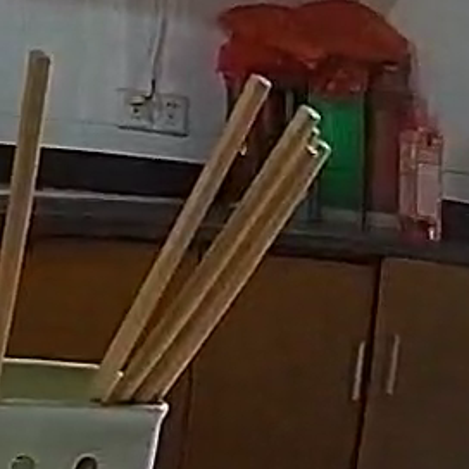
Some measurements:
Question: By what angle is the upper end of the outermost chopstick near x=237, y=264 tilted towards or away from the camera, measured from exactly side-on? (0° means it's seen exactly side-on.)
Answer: Towards by 4°.

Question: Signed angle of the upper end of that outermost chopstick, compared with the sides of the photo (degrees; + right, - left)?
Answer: 32

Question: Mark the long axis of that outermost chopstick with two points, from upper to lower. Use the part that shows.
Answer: x=324, y=118 and x=144, y=409

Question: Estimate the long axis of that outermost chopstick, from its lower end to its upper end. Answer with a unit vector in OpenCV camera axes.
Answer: [0.55, -0.84, -0.04]

